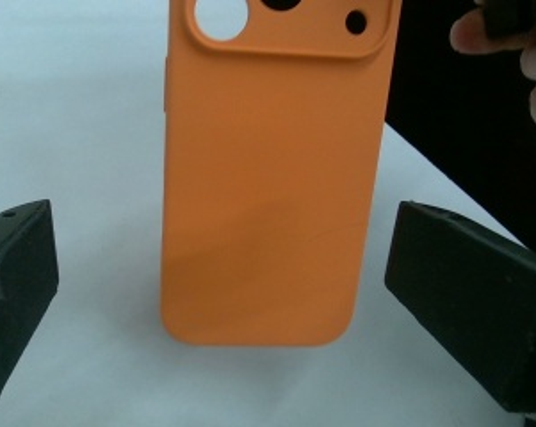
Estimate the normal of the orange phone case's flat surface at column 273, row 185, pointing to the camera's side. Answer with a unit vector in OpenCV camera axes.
x=0.24, y=0.26, z=-0.94
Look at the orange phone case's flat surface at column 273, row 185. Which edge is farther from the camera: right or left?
The right edge
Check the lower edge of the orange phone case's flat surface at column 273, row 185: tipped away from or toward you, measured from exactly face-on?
Away
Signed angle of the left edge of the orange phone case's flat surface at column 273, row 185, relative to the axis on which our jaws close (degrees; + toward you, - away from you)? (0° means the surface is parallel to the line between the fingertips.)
2
